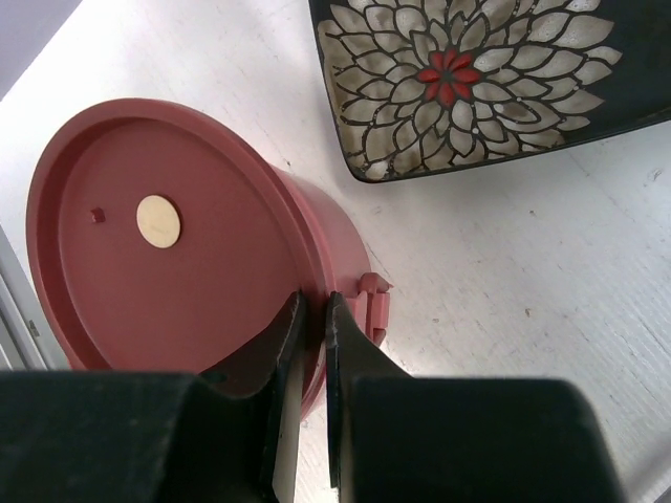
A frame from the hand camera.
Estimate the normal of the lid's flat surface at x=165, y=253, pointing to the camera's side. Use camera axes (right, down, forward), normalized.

[-0.36, 0.24, -0.90]

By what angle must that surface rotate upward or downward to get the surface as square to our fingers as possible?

turn it down by 35°

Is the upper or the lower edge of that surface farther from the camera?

lower

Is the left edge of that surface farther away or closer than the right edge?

farther away

